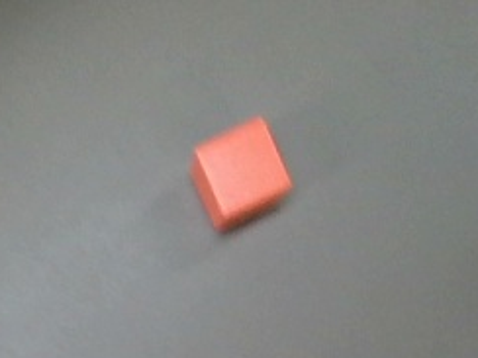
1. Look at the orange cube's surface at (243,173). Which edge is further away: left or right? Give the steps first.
Normal (right, down, forward): x=0.14, y=-0.17, z=-0.98
Result: the right edge
